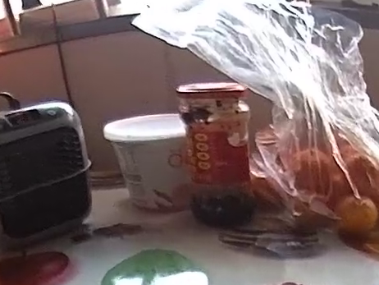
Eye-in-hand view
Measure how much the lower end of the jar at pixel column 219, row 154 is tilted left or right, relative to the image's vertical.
5° right

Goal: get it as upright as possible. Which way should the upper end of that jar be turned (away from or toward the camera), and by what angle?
0°

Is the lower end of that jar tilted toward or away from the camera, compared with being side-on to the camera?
away

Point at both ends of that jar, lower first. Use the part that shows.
column 224, row 227 and column 211, row 82

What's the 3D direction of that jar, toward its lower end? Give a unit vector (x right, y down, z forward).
[0.08, 0.97, 0.24]

